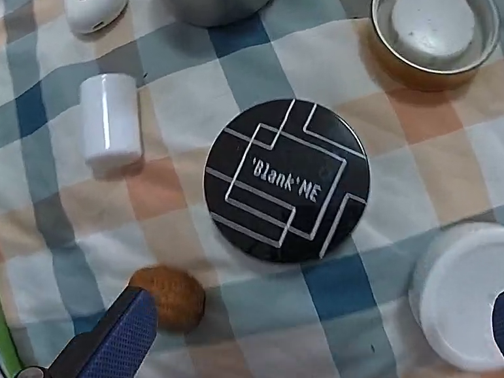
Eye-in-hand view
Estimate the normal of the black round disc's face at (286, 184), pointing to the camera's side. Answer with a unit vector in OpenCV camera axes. (-0.21, -0.06, -0.98)
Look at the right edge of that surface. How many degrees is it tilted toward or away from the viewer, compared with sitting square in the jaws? 2° toward.
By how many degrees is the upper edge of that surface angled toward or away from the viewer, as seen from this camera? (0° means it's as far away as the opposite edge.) 4° away.
